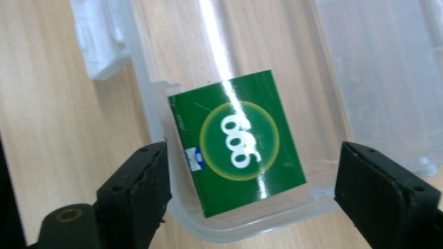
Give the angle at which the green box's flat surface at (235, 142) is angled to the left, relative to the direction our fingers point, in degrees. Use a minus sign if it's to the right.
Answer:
-7
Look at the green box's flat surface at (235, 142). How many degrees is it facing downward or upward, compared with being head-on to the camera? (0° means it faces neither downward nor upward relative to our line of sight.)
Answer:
5° up.
